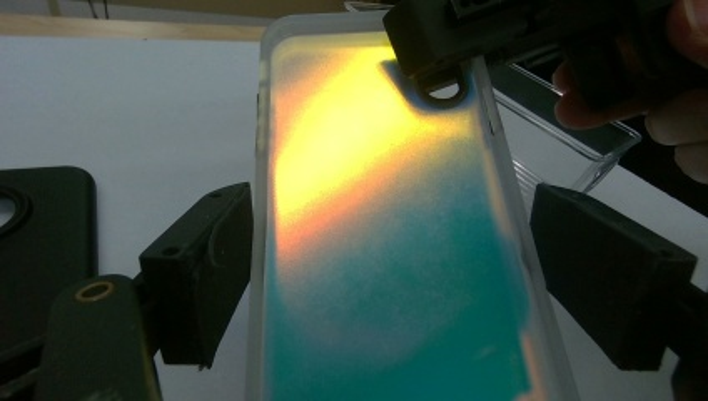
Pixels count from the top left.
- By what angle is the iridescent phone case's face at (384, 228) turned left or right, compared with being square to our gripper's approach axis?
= 2 degrees left.
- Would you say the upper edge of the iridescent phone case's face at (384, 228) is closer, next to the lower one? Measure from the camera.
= No.
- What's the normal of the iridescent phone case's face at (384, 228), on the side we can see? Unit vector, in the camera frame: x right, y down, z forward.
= (-0.03, -0.36, -0.93)
